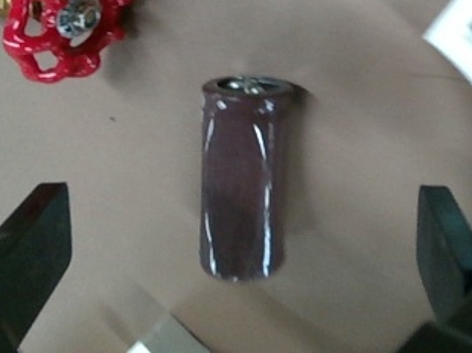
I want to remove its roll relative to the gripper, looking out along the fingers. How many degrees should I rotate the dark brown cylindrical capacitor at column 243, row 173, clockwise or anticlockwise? Turn it 3° anticlockwise
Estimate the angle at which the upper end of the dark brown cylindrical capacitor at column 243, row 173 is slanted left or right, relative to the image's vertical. 2° right
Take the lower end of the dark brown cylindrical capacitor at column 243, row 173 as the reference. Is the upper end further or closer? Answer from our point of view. Closer
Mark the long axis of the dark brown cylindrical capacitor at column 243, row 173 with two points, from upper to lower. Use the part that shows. column 247, row 75 and column 240, row 281
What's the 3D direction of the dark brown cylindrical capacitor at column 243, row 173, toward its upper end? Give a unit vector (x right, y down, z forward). [0.02, -0.95, -0.32]
